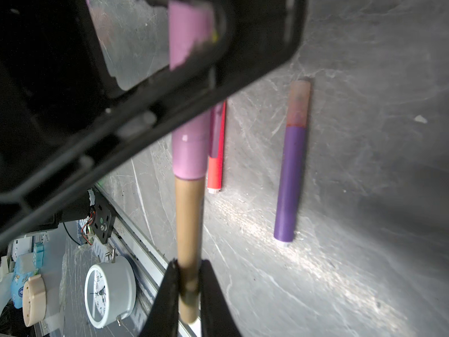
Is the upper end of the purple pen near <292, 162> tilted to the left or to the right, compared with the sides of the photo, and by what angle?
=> Right by 7°.
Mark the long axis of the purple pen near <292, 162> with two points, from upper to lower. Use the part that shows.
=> <301, 80> and <283, 242>
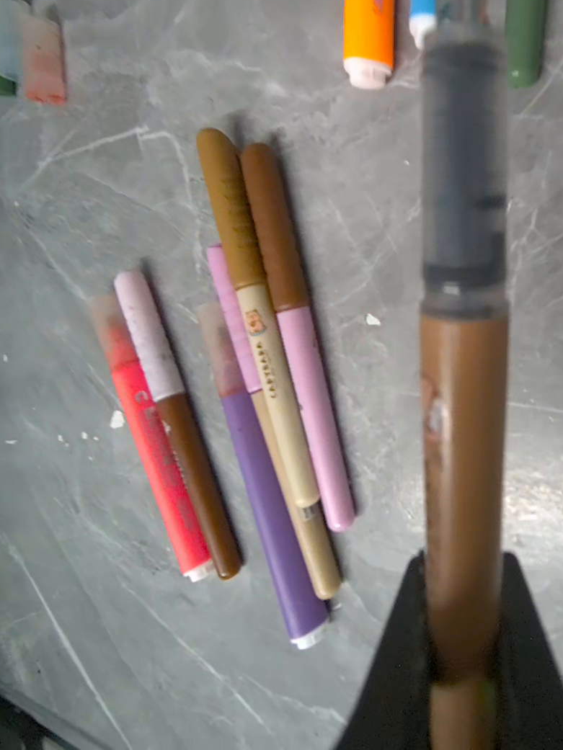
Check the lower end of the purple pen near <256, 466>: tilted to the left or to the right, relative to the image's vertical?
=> Right.
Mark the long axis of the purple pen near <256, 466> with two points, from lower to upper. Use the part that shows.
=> <310, 646> and <207, 303>
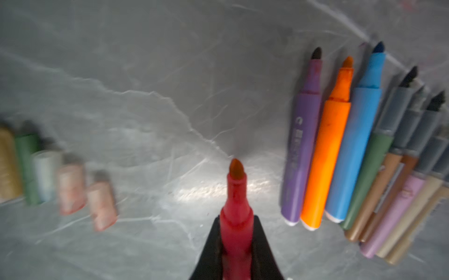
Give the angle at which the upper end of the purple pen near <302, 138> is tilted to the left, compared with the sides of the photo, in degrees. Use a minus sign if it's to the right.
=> -10
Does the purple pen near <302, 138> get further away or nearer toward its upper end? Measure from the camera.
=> Nearer.
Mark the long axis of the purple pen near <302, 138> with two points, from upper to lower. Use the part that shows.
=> <317, 47> and <287, 224>
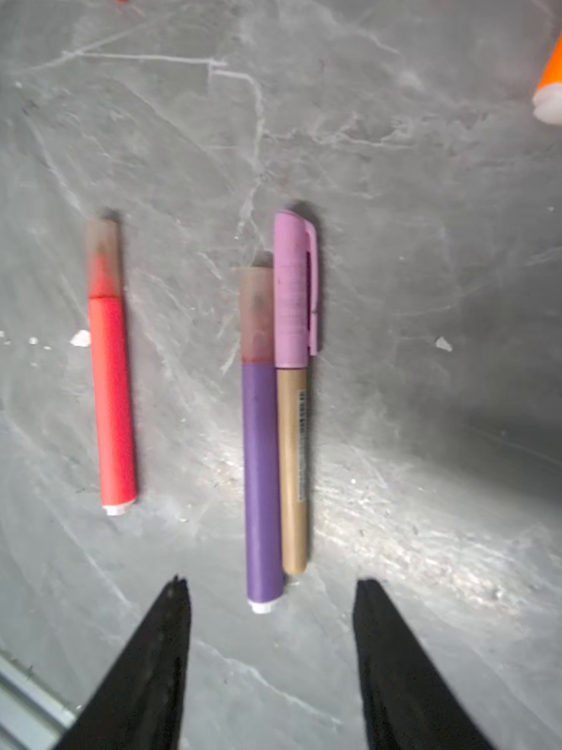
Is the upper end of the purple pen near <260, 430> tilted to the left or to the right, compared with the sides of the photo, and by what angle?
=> Left by 1°.
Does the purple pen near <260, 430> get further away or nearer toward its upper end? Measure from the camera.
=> Nearer.
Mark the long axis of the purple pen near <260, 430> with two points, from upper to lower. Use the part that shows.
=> <257, 267> and <265, 612>
